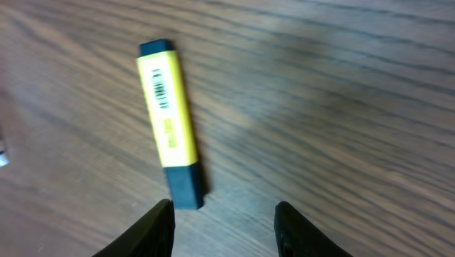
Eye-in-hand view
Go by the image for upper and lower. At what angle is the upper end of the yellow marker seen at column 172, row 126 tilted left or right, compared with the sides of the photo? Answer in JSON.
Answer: {"direction": "left", "degrees": 13}
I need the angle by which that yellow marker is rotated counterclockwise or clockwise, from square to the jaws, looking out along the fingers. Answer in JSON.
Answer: {"direction": "counterclockwise", "degrees": 11}
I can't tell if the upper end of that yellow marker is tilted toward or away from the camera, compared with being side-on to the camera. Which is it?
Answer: toward
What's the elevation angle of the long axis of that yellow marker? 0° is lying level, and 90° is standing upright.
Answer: 1 deg
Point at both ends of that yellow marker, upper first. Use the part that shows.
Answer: column 152, row 40 and column 191, row 210
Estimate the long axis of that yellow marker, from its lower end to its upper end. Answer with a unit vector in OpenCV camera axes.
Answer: x=-0.17, y=-0.96, z=-0.20
